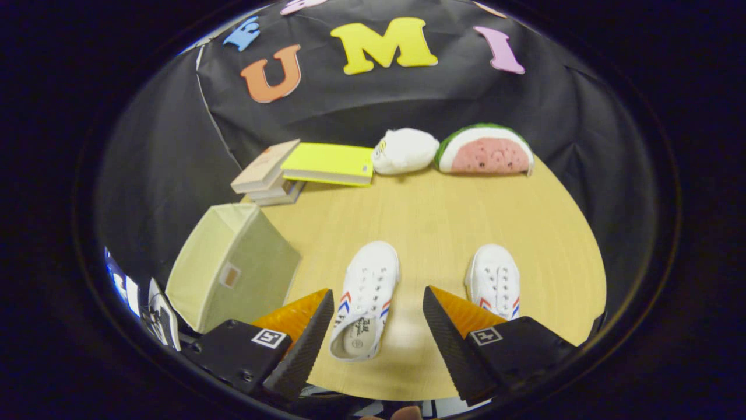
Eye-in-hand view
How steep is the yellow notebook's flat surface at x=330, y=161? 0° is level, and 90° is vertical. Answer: 21°
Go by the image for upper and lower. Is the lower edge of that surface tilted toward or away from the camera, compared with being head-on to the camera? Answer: Toward
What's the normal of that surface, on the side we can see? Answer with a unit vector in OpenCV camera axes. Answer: (0.15, -0.61, -0.78)
